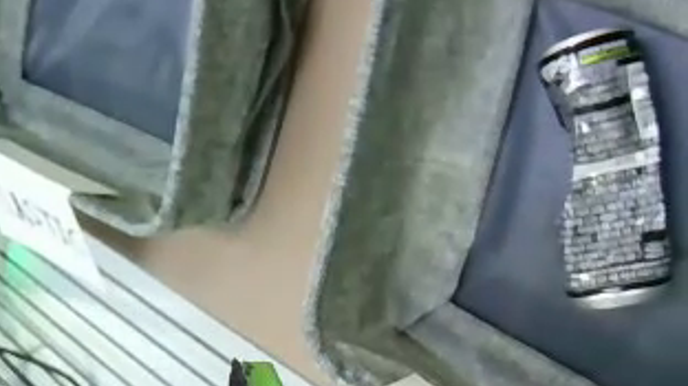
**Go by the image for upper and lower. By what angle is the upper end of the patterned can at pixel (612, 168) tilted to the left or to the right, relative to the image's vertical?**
to the left by 6°

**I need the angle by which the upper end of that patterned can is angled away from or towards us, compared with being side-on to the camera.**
towards us by 3°

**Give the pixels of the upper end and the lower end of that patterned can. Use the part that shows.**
(592, 31) and (620, 306)

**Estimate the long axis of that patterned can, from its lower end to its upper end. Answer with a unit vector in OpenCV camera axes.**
(-0.12, -0.99, -0.04)

